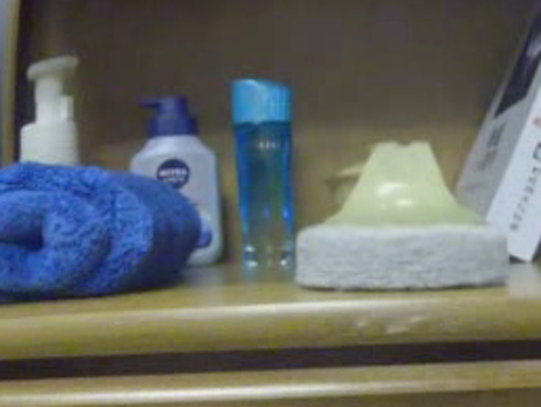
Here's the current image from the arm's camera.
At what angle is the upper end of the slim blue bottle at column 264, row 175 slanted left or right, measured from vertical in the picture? 3° left.
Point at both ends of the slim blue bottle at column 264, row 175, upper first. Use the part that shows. column 259, row 77 and column 270, row 274
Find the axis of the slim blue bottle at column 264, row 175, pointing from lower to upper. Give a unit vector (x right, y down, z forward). (-0.06, -1.00, -0.02)
